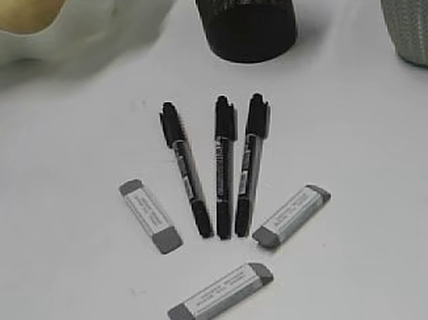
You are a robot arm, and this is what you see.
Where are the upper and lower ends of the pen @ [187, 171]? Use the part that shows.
[165, 103] and [208, 236]
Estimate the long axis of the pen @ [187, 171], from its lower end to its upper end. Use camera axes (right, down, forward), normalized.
(-0.21, -0.65, 0.73)
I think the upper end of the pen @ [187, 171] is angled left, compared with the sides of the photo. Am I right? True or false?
true
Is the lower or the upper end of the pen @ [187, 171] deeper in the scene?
upper
